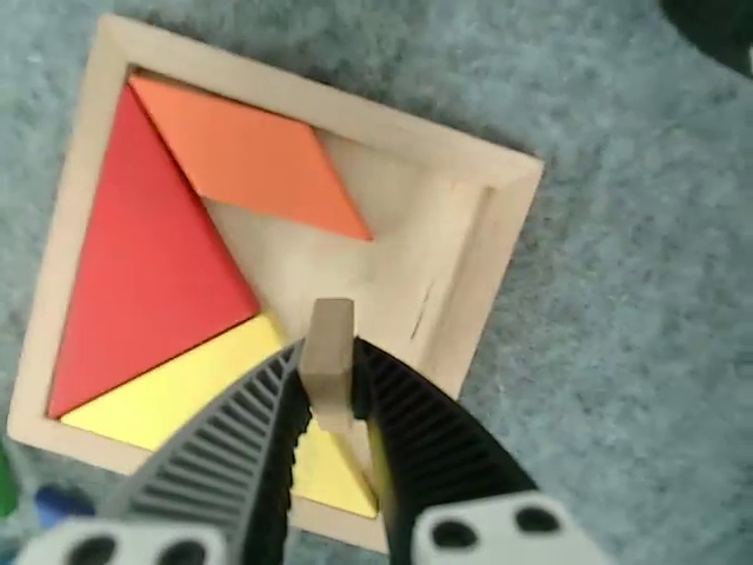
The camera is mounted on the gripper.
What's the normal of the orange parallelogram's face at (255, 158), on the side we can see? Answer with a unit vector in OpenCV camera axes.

[0.00, 0.17, -0.98]

